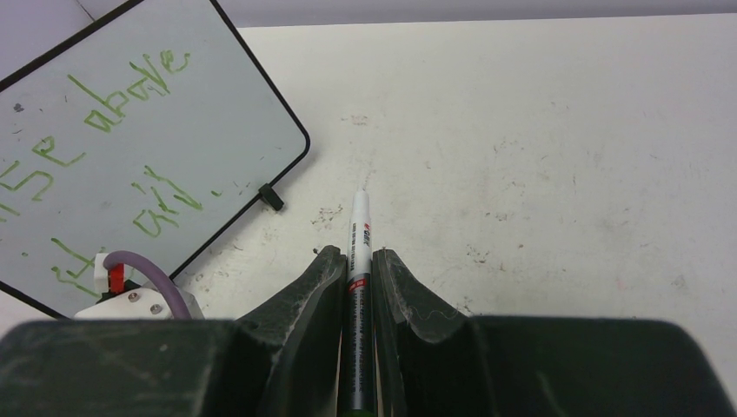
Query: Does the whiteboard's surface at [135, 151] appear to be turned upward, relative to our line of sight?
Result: nope
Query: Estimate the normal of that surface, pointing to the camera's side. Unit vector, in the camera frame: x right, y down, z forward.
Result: x=0.61, y=0.26, z=-0.75
